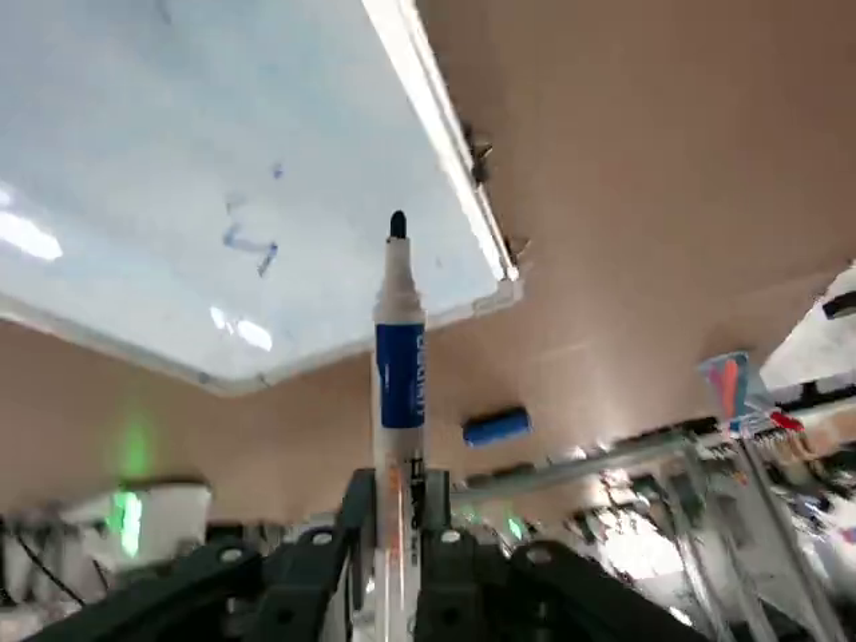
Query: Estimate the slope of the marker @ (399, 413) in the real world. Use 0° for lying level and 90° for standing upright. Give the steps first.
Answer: Ends: lower (401, 641); upper (398, 211)
Axis, upper to lower (right, down, forward): x=0.01, y=1.00, z=0.02
Up: x=0.21, y=0.88, z=-0.42
Result: 61 degrees
